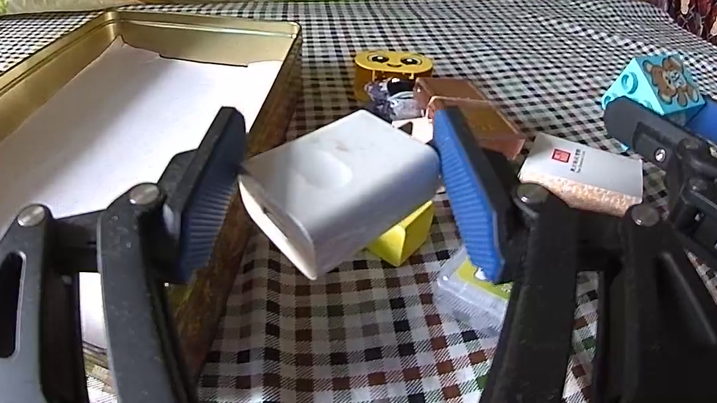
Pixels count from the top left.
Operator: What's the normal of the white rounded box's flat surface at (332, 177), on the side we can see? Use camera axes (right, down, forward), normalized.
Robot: [0.03, -0.64, -0.77]
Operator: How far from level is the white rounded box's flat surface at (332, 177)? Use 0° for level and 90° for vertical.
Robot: 5°
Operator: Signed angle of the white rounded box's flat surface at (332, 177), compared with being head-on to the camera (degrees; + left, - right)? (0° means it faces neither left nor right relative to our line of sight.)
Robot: 0
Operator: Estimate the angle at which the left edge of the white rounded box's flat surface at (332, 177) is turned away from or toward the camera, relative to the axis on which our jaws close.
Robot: 0°
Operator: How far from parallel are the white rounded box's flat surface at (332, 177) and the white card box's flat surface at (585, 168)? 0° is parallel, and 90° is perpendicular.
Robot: 4°
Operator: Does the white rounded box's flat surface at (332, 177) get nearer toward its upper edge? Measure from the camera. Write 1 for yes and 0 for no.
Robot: 0
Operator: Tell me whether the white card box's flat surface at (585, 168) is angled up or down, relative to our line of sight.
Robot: up
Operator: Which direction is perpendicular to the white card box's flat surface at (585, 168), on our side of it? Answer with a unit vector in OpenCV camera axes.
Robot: [0.02, -0.69, -0.72]
